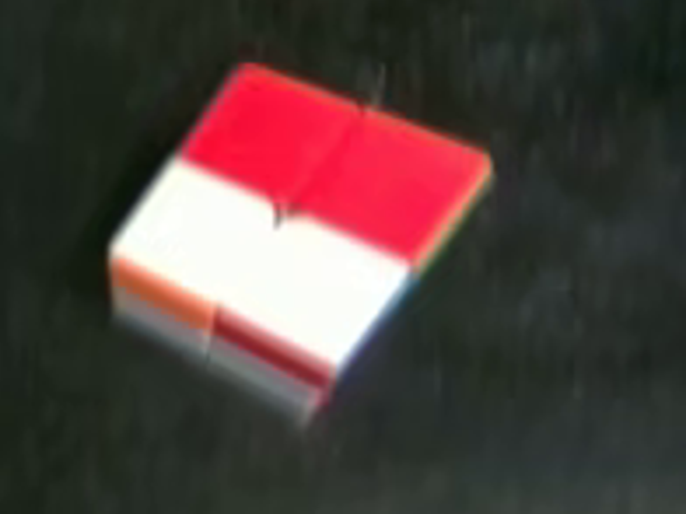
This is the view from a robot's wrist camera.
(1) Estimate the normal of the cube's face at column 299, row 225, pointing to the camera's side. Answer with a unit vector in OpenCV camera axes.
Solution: x=0.11, y=-0.32, z=-0.94
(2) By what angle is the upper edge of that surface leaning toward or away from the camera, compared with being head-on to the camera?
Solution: Away from the camera by 20 degrees
